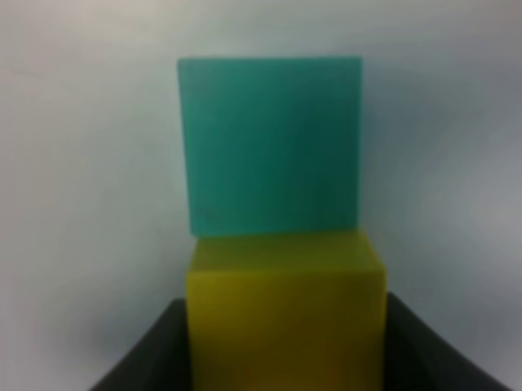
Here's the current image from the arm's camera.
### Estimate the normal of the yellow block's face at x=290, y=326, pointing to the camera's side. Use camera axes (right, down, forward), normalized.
[-0.01, 0.13, -0.99]

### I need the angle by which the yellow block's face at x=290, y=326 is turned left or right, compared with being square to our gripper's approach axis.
2° left

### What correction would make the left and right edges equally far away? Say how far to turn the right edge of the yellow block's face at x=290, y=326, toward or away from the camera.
Turn it 3° toward the camera

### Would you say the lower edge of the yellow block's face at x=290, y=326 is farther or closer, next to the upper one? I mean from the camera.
Farther

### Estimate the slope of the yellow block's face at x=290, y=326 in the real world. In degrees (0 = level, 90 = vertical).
10°

